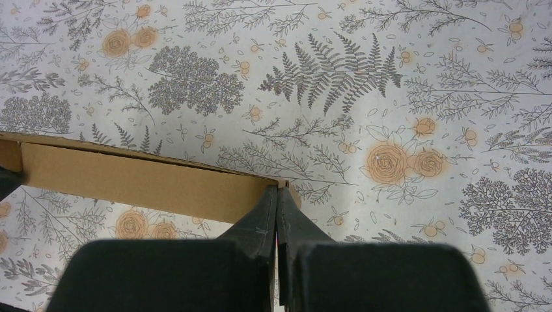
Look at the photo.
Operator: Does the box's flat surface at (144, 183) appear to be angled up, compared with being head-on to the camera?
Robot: No.
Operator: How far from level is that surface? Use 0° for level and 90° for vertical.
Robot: 18°.
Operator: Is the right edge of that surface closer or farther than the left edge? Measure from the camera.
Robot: Closer.
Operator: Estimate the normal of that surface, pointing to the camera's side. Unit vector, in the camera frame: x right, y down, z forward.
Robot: (-0.21, 0.12, -0.97)
